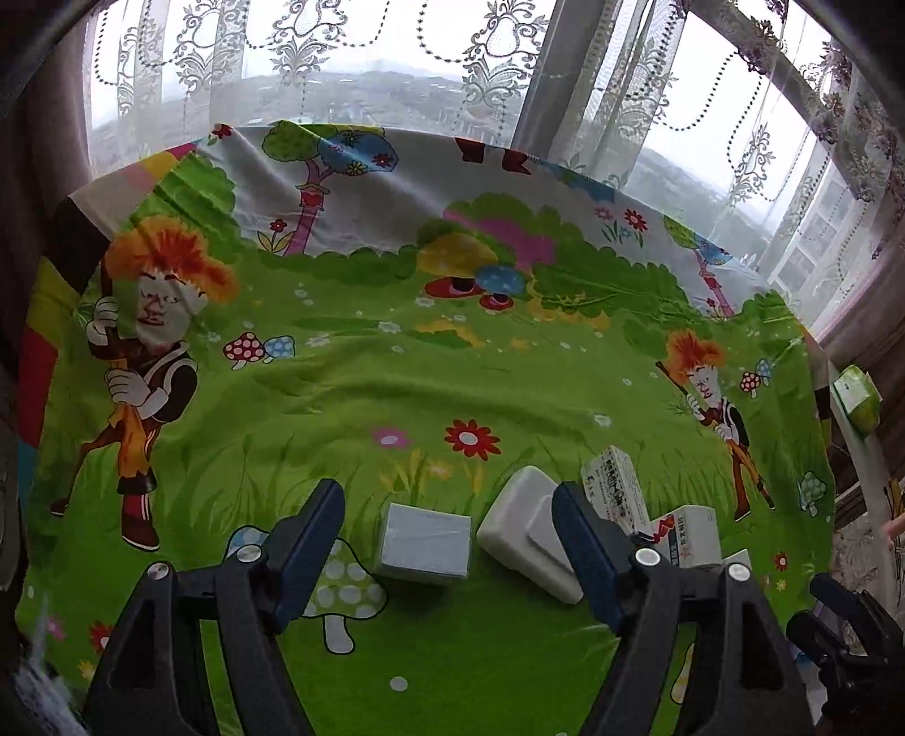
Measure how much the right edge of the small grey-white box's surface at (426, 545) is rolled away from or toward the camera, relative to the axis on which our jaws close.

13° away

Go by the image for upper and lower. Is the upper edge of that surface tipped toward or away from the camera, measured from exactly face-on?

away

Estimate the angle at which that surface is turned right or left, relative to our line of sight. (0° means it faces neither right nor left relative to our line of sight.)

11° right

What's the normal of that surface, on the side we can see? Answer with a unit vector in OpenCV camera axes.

x=0.25, y=-0.63, z=-0.74

